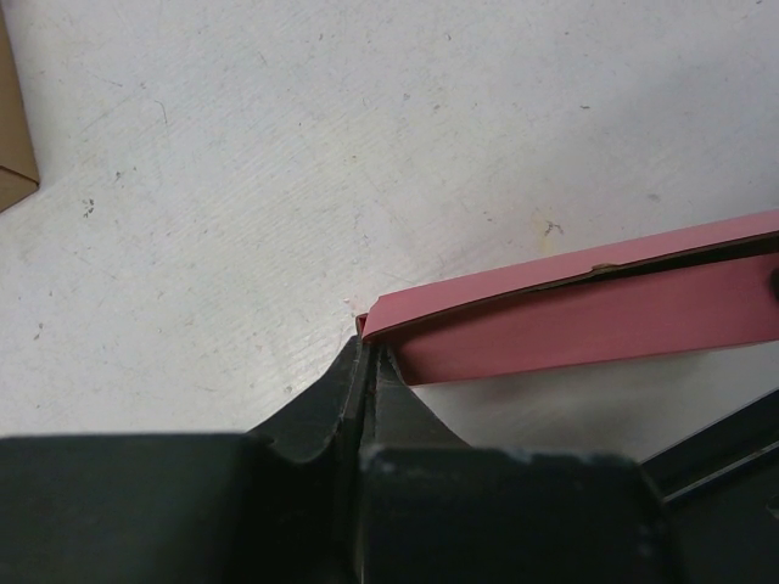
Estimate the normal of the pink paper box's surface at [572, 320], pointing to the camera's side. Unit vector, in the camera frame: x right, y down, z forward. x=-0.18, y=0.03, z=-0.98
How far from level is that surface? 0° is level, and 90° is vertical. 11°.
